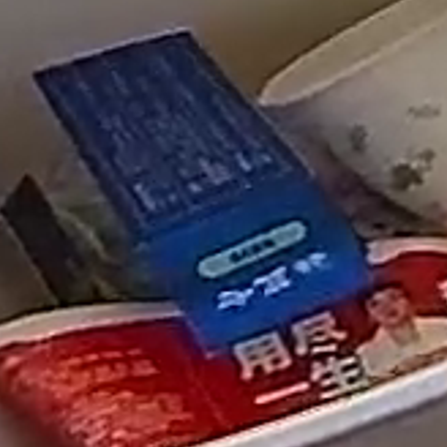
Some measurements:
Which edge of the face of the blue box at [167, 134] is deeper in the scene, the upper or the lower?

The upper edge.

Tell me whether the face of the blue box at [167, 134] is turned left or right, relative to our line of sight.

Left.

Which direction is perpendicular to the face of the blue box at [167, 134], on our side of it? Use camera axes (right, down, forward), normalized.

(-0.31, -0.70, -0.65)

